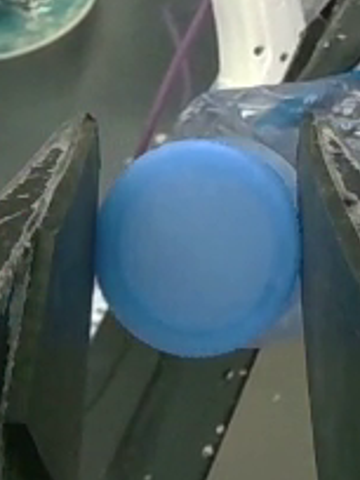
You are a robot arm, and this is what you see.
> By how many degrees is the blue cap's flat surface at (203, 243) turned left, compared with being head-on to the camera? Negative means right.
1
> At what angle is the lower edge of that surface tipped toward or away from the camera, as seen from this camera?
away from the camera by 8 deg
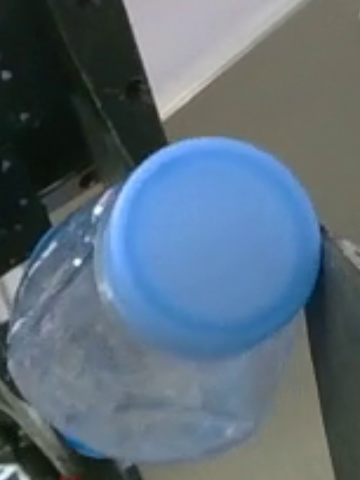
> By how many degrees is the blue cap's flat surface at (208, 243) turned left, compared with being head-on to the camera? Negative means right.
-3
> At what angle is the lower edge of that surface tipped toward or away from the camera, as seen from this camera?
toward the camera by 9 deg
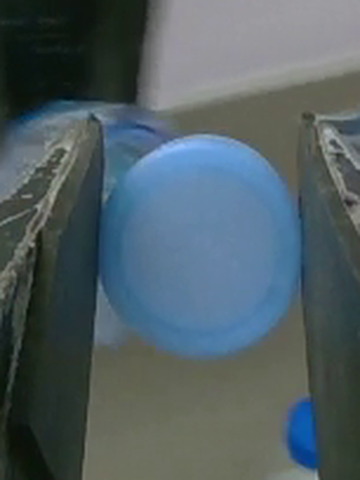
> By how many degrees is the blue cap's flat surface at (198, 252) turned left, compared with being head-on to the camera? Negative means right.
-4
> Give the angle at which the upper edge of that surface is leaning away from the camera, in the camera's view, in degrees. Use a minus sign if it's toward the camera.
-13
